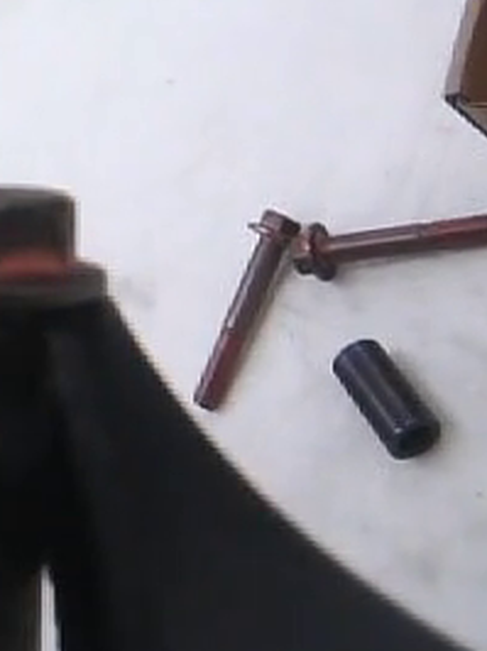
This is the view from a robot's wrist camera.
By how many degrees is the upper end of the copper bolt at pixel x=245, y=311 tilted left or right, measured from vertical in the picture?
22° right
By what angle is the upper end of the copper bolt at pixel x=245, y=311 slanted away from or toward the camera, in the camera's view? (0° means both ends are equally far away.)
1° toward the camera
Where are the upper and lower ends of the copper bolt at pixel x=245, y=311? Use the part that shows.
x=284, y=215 and x=206, y=409
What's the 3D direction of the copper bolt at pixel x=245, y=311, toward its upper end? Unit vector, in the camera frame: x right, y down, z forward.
x=0.39, y=-0.92, z=-0.02
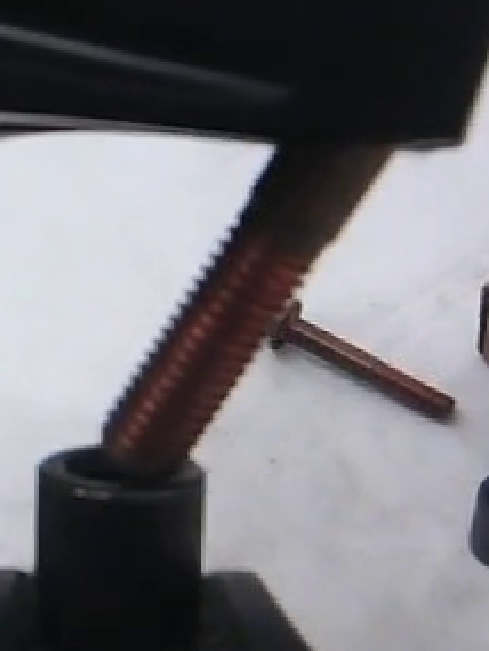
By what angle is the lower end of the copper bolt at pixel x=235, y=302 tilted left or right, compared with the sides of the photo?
32° left
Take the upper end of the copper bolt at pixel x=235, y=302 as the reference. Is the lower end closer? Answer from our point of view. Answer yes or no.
No
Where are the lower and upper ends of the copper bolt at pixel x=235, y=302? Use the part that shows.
x=127, y=474 and x=347, y=123
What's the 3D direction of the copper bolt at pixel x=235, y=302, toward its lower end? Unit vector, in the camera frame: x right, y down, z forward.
x=-0.52, y=0.83, z=0.22
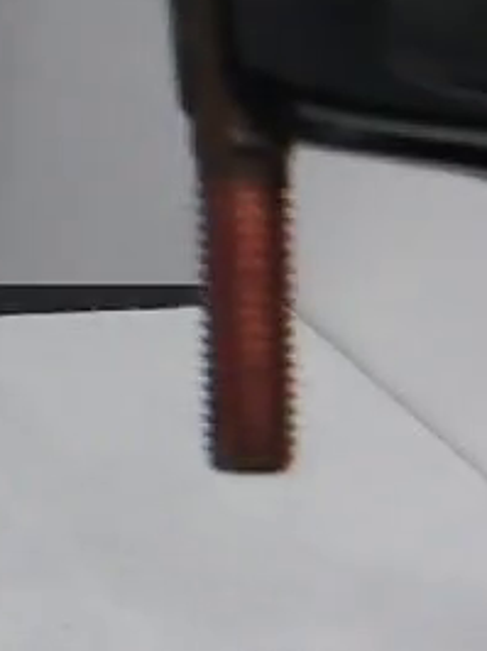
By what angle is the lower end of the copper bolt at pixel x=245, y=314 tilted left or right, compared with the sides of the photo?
3° right
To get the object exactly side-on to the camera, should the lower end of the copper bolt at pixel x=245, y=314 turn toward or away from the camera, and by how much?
Turn it 1° away from the camera
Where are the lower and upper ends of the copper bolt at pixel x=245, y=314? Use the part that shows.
x=253, y=473 and x=236, y=148
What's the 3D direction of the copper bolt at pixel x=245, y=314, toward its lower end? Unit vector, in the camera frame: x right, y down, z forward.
x=0.05, y=1.00, z=-0.01
